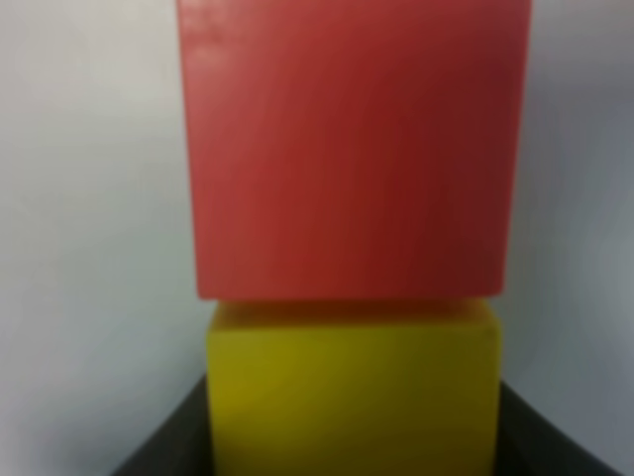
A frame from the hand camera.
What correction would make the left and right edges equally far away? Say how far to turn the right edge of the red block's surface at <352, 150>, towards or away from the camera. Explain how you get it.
Normal (right, down, forward): (0.03, 0.28, -0.96)
Result: turn it towards the camera by 5°
